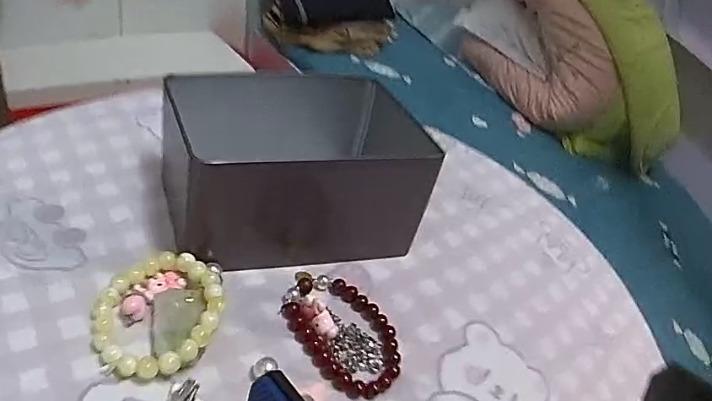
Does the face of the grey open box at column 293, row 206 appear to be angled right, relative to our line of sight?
Yes.

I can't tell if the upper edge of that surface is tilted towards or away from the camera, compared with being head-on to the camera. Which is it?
Towards the camera.

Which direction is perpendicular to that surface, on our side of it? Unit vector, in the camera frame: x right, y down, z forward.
[0.40, 0.61, -0.68]

